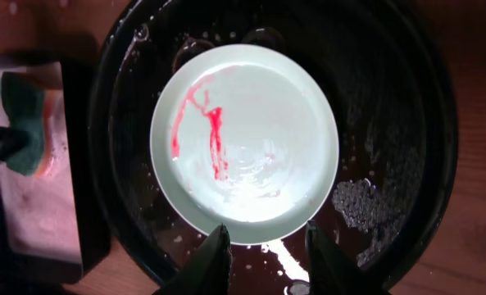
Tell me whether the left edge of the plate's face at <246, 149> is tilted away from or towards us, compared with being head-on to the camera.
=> Away from us
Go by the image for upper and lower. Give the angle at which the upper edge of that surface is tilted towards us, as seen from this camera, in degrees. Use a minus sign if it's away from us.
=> 7
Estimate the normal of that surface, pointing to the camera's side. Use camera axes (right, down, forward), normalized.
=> x=-0.36, y=0.11, z=-0.93
